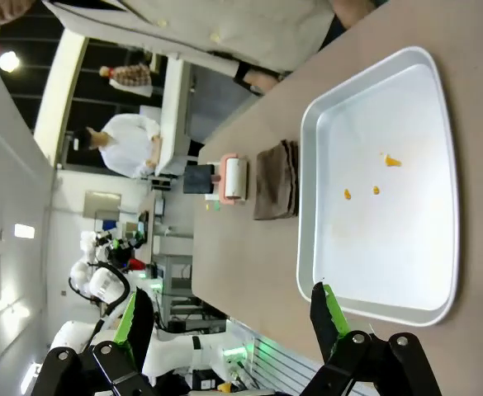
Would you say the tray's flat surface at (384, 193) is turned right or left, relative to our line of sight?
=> Left
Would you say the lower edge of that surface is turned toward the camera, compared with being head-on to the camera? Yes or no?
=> Yes
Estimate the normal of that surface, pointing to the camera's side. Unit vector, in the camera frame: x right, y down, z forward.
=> x=-0.90, y=-0.11, z=-0.43
